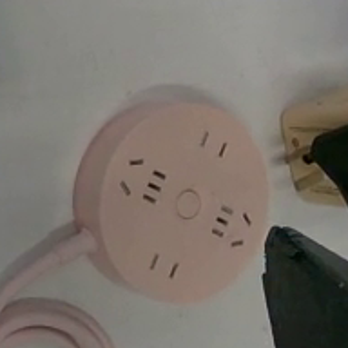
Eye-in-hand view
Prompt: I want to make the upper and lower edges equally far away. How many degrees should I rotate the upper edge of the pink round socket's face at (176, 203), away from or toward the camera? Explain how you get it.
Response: Normal (right, down, forward): (0.53, 0.09, -0.84)
Result: Turn it away from the camera by 9°

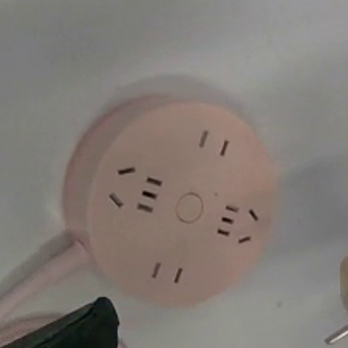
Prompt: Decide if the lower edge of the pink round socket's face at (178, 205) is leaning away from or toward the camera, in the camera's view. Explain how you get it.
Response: Normal (right, down, forward): (0.46, 0.18, -0.87)
Result: Away

